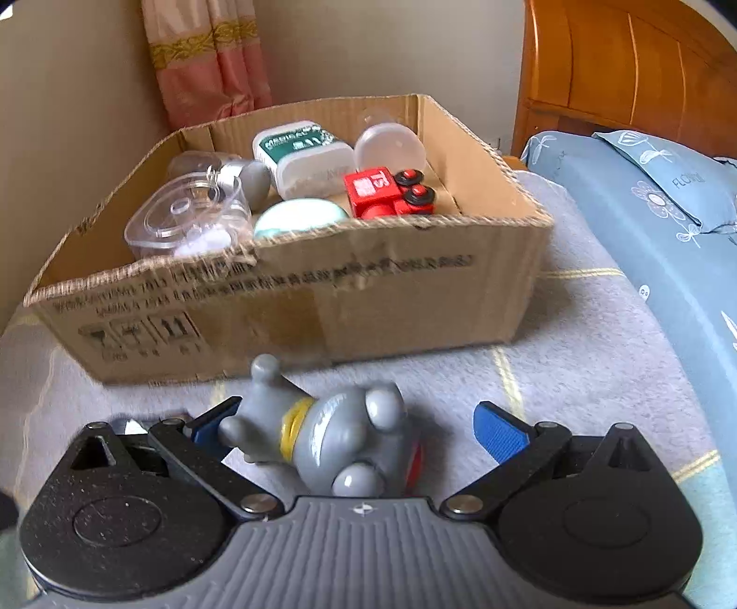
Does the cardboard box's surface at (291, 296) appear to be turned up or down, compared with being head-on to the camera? down
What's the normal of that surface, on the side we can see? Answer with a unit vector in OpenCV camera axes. (0.11, 0.70, -0.70)
